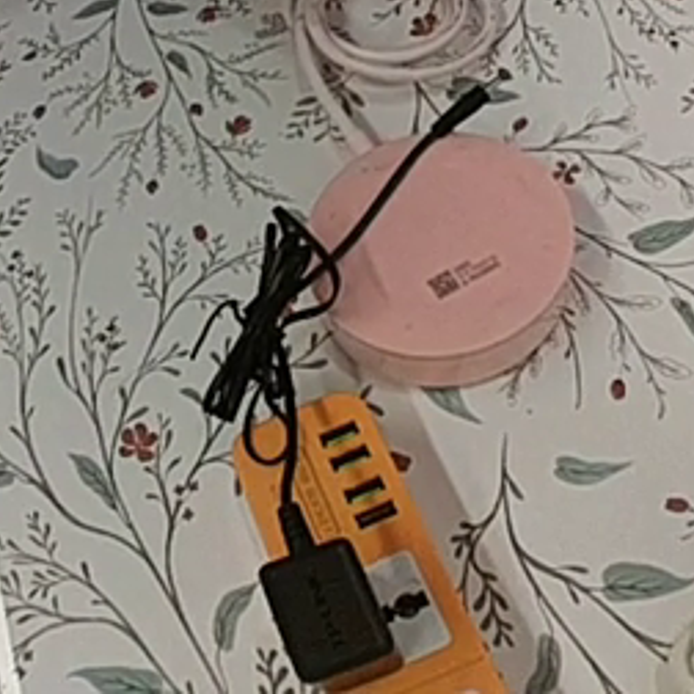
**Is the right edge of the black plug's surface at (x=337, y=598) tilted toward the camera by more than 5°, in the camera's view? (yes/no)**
Yes.

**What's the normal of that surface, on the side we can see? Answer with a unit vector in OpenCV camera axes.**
x=-0.23, y=-0.35, z=-0.91

